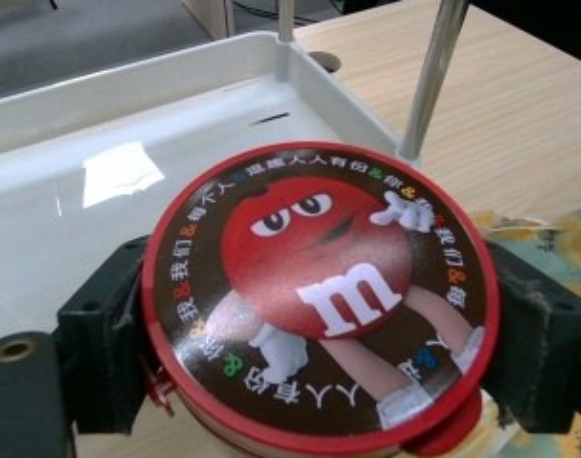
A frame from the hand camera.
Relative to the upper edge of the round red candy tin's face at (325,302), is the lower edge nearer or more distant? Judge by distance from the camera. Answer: Nearer
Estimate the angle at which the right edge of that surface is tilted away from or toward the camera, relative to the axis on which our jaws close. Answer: 0 deg
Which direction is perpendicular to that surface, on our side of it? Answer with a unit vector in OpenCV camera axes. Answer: x=0.03, y=-0.59, z=-0.81
